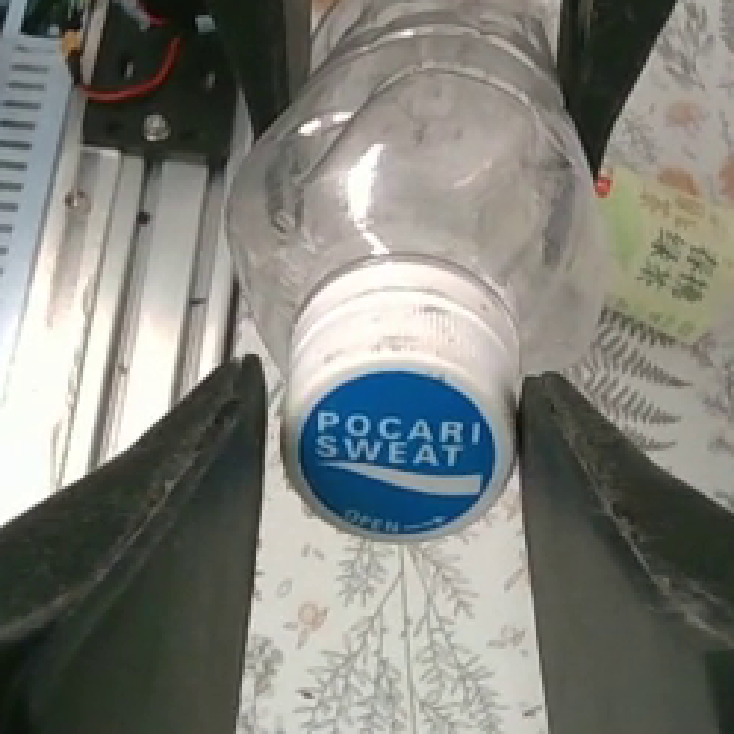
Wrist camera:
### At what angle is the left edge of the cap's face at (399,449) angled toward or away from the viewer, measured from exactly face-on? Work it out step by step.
Normal (right, down, forward): (-0.04, 0.47, -0.88)
Result: Away by 1 deg.

